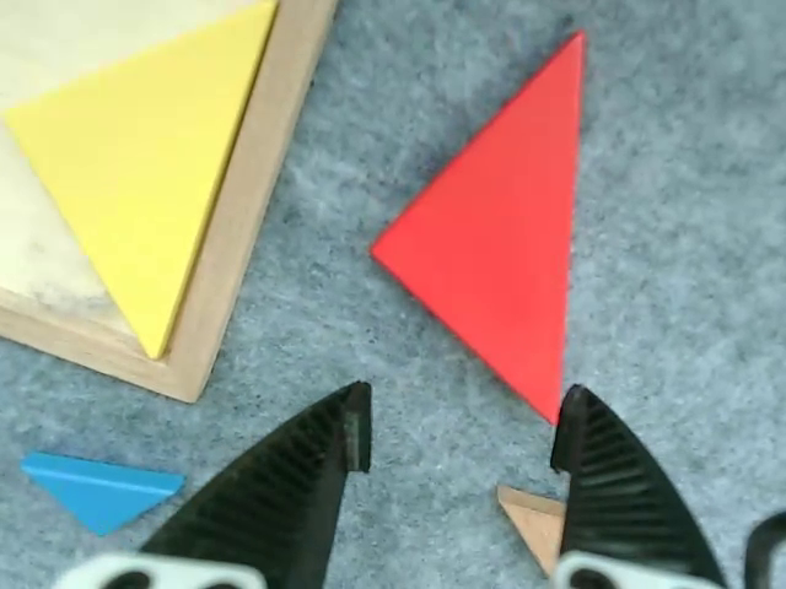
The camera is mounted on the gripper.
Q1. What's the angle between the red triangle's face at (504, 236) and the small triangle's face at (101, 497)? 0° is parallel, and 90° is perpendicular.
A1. 4 degrees

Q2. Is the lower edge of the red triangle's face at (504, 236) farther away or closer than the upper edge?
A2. farther away

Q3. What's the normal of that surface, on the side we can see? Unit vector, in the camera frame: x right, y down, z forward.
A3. (-0.08, 0.33, -0.94)

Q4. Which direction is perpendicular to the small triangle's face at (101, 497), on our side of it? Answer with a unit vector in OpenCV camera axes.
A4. (-0.02, 0.37, -0.93)

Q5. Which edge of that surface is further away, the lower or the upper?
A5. lower

